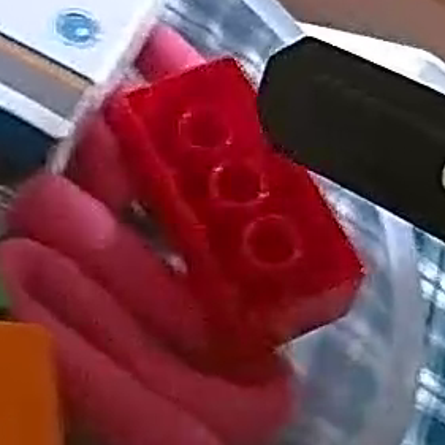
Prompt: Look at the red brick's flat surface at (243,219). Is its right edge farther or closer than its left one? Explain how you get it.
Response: Normal (right, down, forward): x=0.18, y=-0.55, z=-0.82
Result: Farther.

